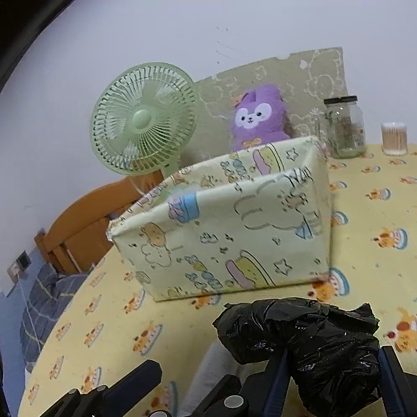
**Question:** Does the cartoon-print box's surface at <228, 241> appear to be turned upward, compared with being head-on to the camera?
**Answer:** no

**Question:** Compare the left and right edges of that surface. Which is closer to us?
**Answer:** right

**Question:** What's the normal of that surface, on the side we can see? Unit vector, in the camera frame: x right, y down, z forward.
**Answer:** x=-0.35, y=0.43, z=-0.83

